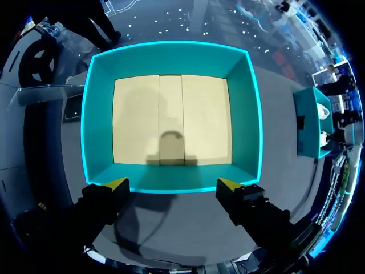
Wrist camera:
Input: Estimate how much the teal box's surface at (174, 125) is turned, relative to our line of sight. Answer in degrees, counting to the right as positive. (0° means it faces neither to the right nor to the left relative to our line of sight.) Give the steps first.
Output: Normal (right, down, forward): x=0.07, y=0.02, z=-1.00
Result: 0
